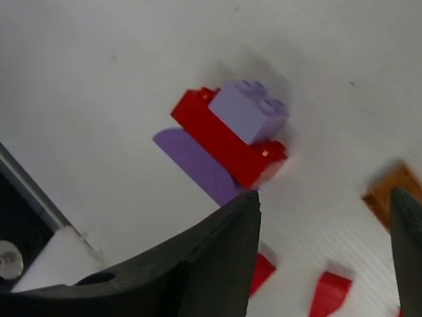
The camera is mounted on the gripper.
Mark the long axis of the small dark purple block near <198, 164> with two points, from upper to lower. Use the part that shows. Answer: <163, 129> and <232, 199>
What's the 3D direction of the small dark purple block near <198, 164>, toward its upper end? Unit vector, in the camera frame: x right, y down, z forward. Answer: x=-0.65, y=-0.68, z=0.32
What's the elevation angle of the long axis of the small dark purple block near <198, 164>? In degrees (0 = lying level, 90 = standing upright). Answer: 1°
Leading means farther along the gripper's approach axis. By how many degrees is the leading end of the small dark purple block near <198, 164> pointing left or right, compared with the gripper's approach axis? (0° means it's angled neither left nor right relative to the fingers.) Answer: 50° left
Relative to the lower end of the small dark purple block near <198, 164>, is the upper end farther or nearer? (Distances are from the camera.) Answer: farther
